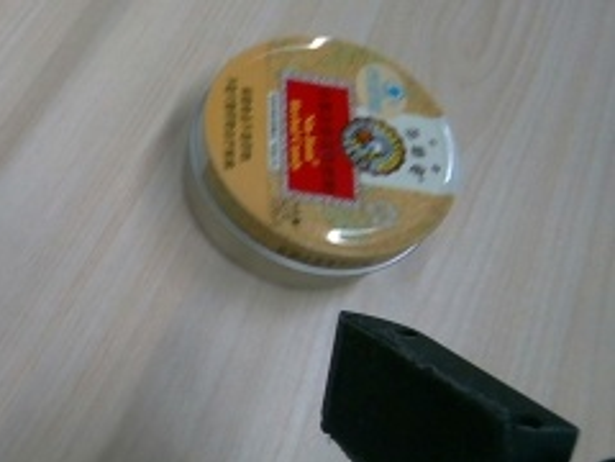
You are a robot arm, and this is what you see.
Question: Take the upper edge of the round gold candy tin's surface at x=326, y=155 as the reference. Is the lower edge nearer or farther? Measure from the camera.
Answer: Nearer.

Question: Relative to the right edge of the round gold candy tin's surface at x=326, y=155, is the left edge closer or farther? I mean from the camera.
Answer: Closer.

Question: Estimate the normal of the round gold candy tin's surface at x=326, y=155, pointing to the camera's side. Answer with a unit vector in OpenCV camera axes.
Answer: x=0.43, y=-0.44, z=-0.79

